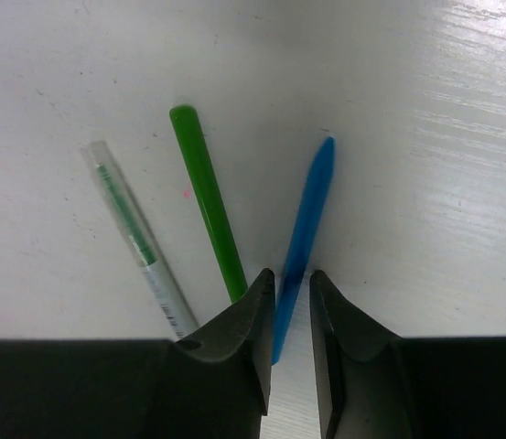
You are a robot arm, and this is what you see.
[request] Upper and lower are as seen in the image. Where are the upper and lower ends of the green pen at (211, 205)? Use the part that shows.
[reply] (180, 105) and (241, 299)
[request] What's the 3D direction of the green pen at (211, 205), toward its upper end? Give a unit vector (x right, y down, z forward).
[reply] x=-0.22, y=-0.86, z=-0.45
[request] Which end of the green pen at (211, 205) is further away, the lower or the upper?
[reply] the lower end
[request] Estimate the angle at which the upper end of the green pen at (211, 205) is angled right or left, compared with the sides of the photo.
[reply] left by 17 deg
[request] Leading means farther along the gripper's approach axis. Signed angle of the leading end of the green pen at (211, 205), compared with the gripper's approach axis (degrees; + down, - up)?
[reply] -71
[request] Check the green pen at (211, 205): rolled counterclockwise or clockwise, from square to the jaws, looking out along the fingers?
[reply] counterclockwise
